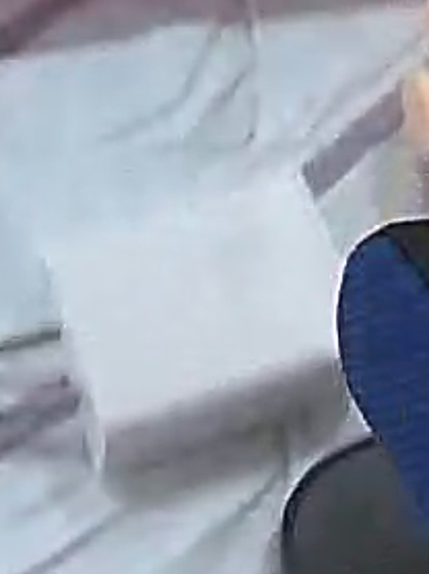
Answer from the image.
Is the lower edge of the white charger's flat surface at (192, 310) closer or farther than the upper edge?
Closer
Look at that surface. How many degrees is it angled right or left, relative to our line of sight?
Right by 6°
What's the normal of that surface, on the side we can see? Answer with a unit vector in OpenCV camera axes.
(0.11, -0.43, -0.90)
